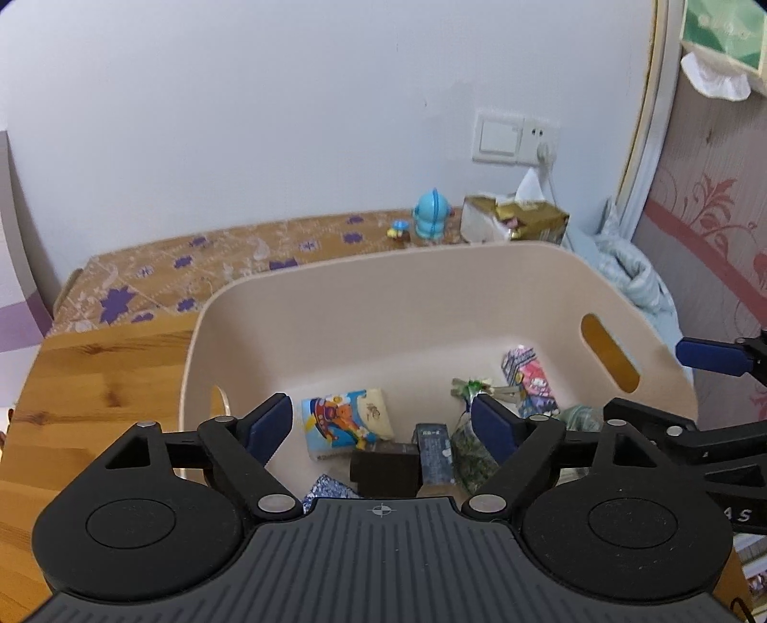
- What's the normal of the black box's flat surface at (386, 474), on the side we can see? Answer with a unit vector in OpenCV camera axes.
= x=-0.12, y=-0.03, z=-0.99
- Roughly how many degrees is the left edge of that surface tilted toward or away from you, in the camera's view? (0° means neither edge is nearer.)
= Away from me by 7 deg.
